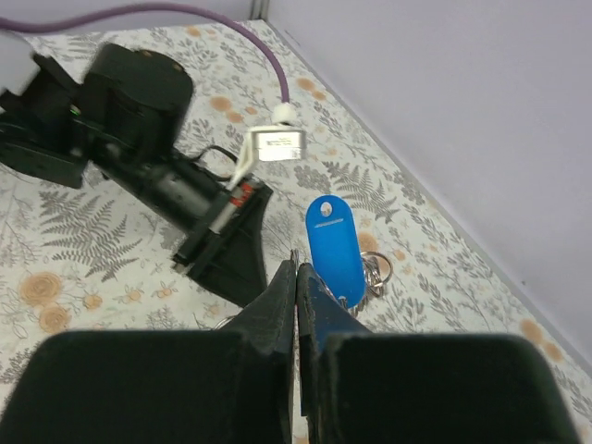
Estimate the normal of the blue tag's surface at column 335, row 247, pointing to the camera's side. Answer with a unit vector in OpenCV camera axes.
x=-0.21, y=-0.08, z=-0.97

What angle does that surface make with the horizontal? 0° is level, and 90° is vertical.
41 deg

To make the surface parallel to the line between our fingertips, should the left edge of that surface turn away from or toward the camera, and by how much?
turn it toward the camera by 11 deg

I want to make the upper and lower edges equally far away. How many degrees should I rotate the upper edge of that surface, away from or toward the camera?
turn it toward the camera by 1 deg

